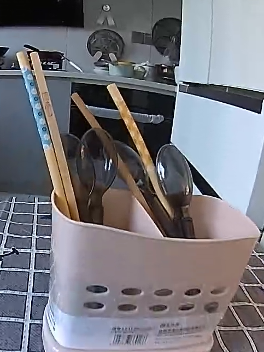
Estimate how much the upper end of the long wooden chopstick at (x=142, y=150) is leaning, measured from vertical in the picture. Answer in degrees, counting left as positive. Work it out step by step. Ends: upper (x=110, y=83); lower (x=169, y=220)
Result: 23
